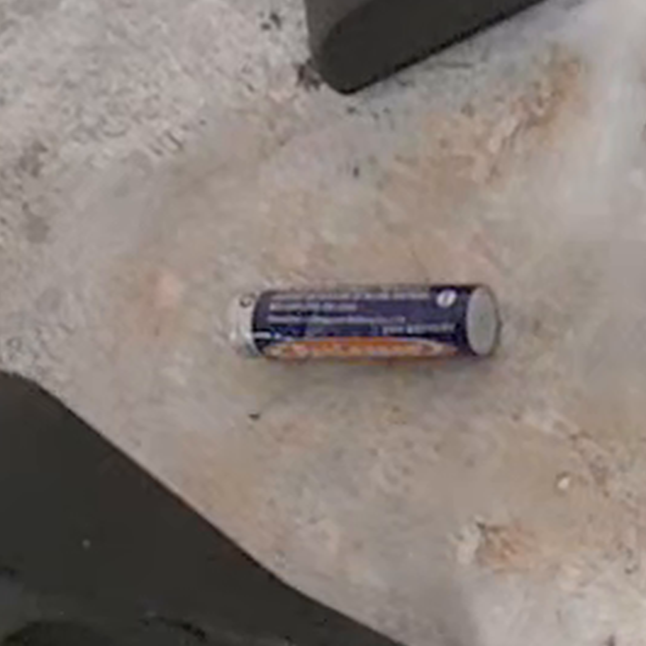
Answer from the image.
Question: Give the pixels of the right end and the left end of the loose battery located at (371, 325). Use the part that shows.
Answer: (498, 322) and (242, 328)

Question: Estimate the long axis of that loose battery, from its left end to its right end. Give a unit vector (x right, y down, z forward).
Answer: [0.82, -0.02, -0.58]

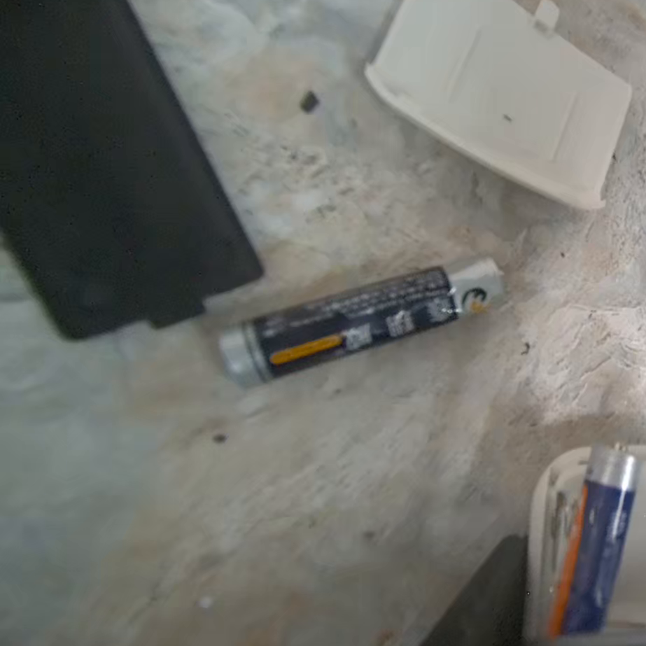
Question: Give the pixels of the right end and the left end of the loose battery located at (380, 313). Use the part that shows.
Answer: (502, 274) and (224, 363)

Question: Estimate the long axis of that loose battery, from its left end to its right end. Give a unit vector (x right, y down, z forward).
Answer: [0.95, -0.31, -0.04]

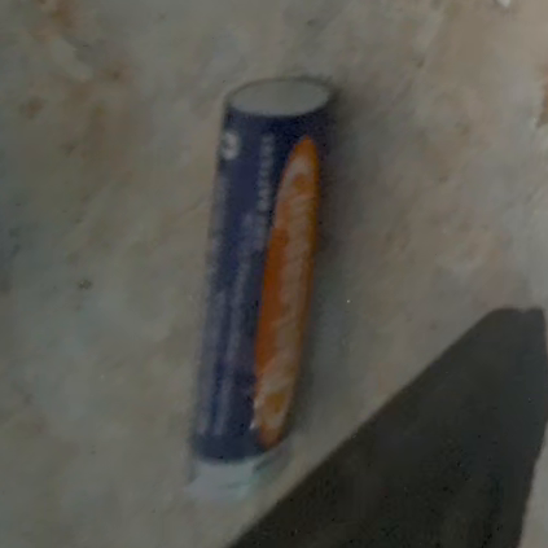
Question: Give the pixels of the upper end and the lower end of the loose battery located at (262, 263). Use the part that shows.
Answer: (282, 79) and (241, 470)

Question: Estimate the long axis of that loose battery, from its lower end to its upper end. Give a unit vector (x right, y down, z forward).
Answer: [-0.01, -0.85, -0.52]

